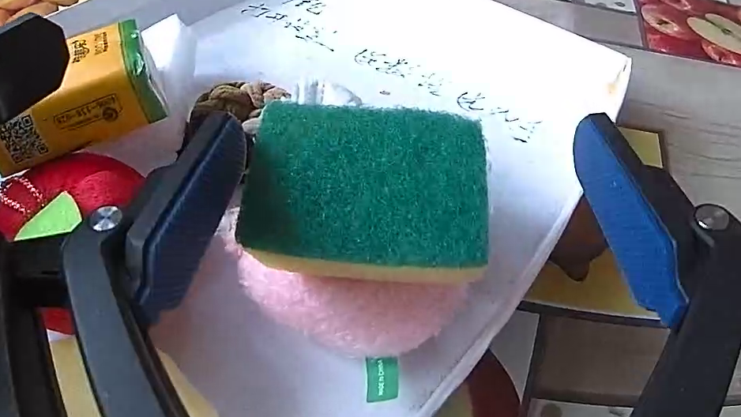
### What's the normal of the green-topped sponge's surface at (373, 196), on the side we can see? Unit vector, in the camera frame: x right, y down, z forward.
[-0.01, -0.27, -0.96]

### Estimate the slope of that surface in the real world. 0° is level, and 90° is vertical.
20°

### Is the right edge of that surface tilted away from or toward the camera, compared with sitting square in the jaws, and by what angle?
3° away

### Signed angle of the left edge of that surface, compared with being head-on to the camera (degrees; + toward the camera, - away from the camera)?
-1

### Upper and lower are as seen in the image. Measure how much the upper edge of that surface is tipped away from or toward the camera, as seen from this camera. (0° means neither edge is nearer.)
17° away

